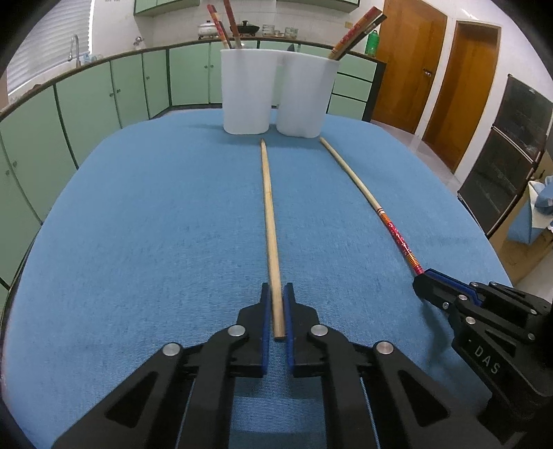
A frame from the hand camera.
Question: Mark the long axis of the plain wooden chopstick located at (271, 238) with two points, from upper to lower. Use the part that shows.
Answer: (263, 138) and (280, 338)

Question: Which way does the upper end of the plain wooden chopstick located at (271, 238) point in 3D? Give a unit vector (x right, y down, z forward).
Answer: [-0.08, -0.75, 0.66]

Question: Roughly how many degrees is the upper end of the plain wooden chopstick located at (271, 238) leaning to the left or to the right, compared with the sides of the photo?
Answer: left by 5 degrees

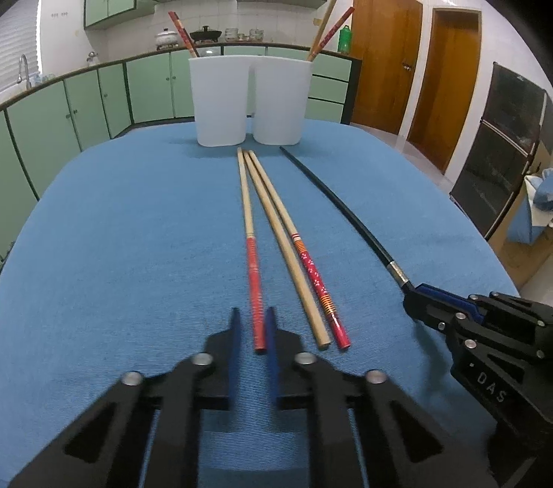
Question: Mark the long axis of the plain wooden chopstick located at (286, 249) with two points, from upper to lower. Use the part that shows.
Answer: (243, 152) and (325, 347)

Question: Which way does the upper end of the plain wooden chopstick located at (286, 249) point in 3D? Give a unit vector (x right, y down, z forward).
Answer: [-0.28, -0.72, 0.64]

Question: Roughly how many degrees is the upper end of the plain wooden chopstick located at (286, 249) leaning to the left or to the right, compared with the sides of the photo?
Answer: left by 23 degrees

